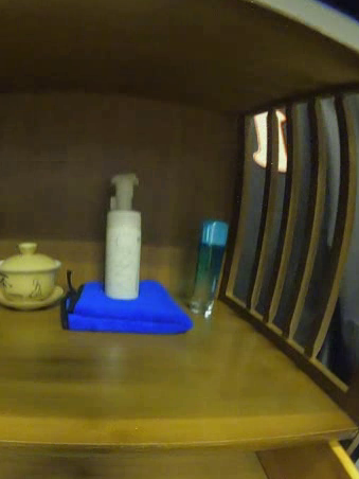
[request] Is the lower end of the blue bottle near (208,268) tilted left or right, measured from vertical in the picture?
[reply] left
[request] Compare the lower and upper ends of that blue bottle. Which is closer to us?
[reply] upper
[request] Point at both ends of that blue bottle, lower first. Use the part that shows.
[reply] (198,317) and (216,219)
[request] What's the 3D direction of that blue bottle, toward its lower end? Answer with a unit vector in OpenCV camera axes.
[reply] (-0.13, 0.98, 0.18)
